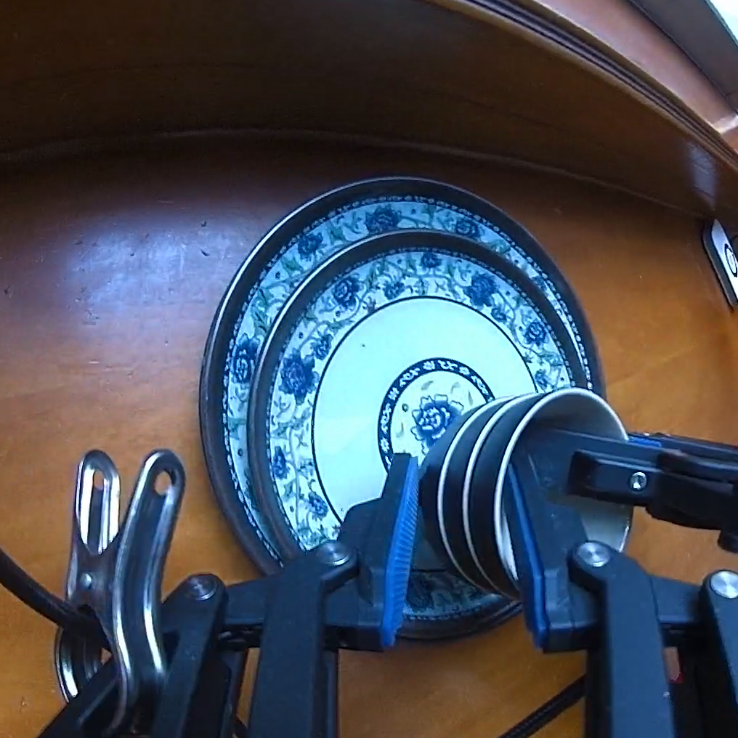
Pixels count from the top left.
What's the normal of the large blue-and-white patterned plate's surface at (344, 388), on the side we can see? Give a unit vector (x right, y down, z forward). x=0.54, y=-0.11, z=-0.84
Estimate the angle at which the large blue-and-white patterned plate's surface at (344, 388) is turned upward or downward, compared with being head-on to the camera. upward by 5 degrees
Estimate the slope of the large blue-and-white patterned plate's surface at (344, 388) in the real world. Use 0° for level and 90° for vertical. 6 degrees
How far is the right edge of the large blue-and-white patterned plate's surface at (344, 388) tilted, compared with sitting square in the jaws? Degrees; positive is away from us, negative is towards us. 44
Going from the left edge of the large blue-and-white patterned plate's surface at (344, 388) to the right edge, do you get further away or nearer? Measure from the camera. further away
